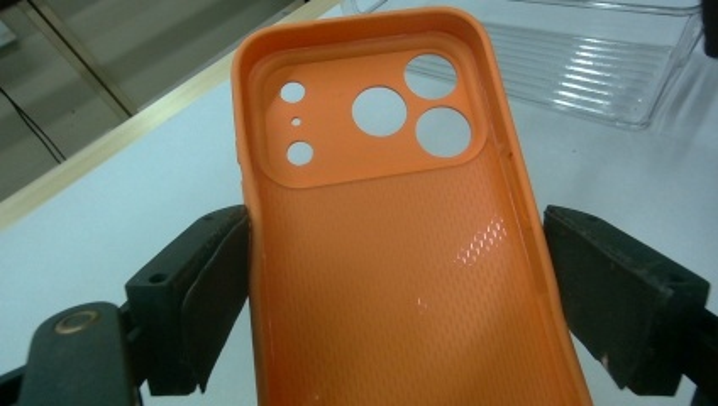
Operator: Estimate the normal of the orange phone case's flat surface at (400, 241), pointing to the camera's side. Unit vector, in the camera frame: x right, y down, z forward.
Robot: [-0.02, -0.25, -0.97]
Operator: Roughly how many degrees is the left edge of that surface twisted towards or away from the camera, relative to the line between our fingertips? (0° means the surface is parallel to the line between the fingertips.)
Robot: 1° away
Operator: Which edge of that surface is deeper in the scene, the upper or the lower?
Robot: upper
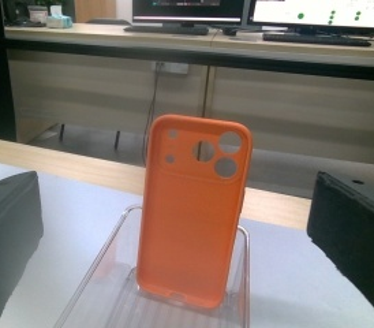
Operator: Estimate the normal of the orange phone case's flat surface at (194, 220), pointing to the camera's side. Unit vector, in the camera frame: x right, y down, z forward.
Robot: [-0.14, 0.22, -0.97]
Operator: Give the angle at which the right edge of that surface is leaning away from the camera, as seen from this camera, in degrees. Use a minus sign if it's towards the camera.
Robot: -7
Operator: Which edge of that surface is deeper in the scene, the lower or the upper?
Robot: lower
